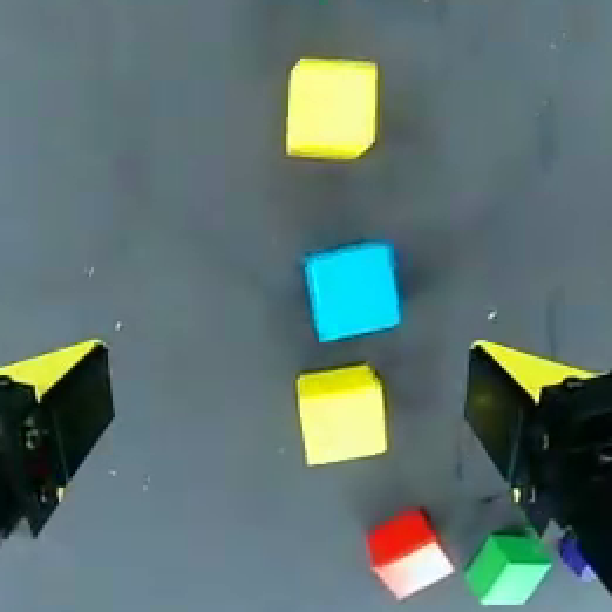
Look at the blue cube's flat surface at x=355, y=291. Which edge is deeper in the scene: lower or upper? Lower
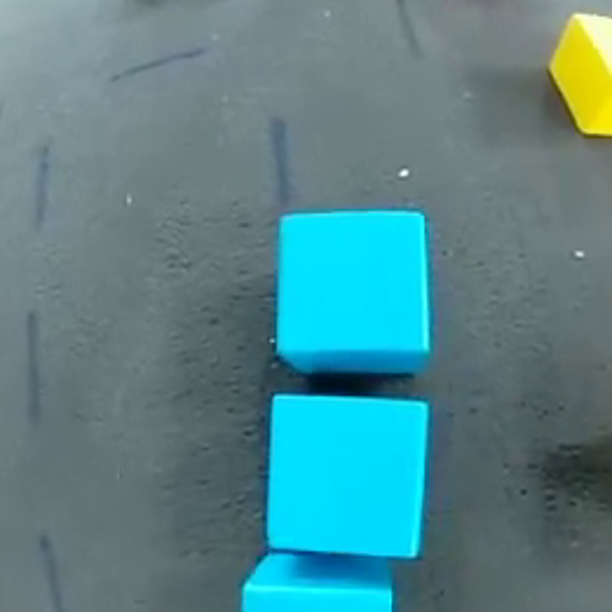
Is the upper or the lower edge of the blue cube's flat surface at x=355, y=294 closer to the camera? Lower
